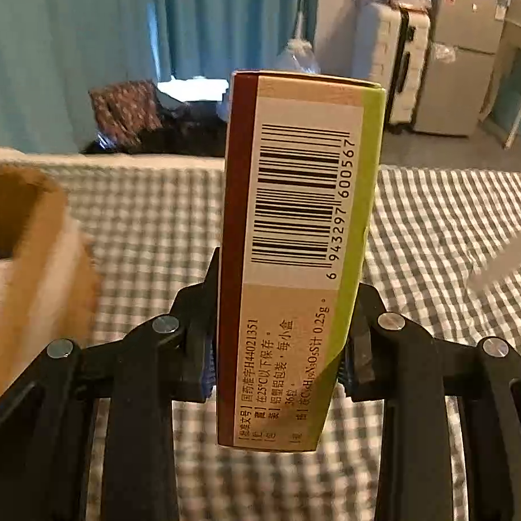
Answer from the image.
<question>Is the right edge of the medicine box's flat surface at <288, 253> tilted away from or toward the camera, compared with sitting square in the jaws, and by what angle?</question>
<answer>1° toward</answer>
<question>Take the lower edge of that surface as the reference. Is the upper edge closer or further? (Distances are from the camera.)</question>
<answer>closer</answer>
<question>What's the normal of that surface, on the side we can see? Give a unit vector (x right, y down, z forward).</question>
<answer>x=-0.06, y=0.39, z=-0.92</answer>
